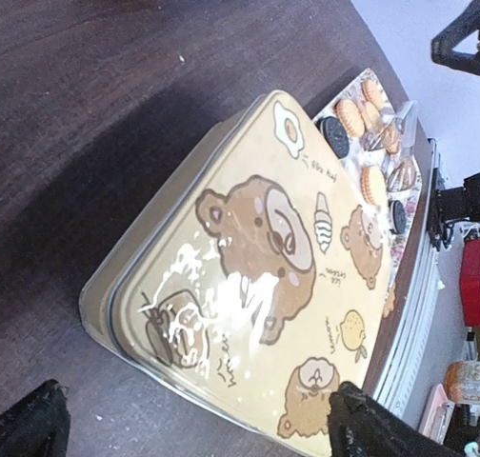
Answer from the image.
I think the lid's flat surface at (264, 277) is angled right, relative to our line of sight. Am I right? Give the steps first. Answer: Normal (right, down, forward): (0.67, -0.16, -0.73)
Result: yep
